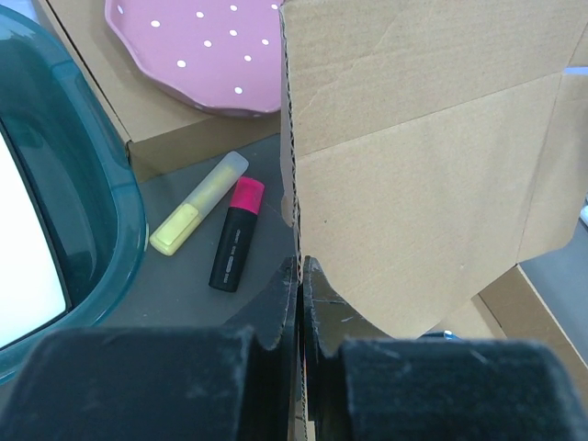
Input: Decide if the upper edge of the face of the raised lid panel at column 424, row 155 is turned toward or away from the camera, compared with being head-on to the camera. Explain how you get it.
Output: Normal (right, down, forward): [0.52, 0.39, -0.76]
Result: toward
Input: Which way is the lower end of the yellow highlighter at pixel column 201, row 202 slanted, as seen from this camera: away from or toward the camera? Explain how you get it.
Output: Ends: lower column 157, row 250; upper column 242, row 155
Axis, upper to lower (right, down, forward): [-0.49, 0.71, -0.51]
Result: toward
